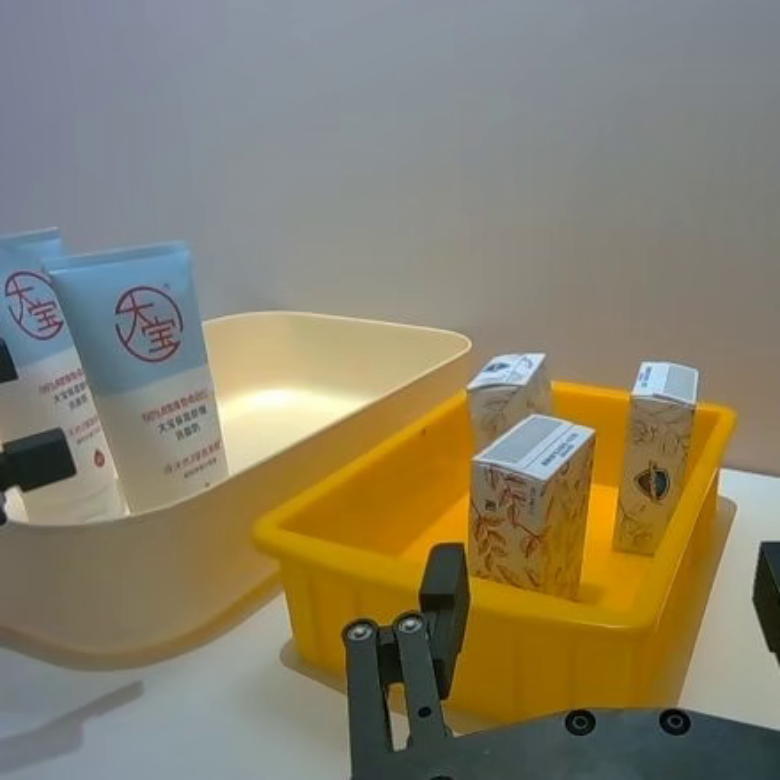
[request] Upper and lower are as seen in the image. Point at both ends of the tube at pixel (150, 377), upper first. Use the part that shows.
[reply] (117, 247) and (183, 500)
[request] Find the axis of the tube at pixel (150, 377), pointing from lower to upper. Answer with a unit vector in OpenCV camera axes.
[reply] (-0.08, -0.92, -0.39)
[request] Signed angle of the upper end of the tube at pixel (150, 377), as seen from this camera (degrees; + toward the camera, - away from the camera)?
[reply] 20
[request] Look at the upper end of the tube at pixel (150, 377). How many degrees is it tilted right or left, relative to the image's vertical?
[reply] left by 15°
